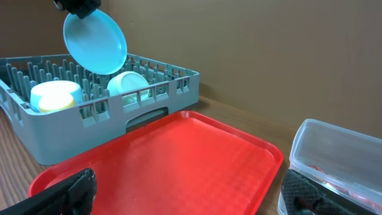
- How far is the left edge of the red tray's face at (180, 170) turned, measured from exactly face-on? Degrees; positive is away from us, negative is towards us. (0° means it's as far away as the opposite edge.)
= -5
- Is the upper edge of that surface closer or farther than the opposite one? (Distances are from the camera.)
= farther
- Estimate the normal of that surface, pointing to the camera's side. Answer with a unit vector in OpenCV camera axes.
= (0.09, -0.91, -0.41)
